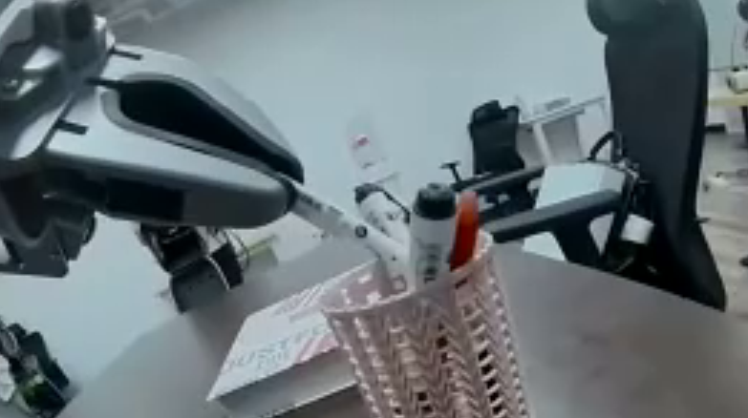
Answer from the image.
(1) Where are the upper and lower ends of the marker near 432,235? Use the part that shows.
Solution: 439,184 and 425,286
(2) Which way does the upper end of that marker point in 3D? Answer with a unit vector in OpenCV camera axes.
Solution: x=0.03, y=-0.89, z=-0.45
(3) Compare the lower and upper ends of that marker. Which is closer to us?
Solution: upper
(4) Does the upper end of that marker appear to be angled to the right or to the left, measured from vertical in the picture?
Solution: right
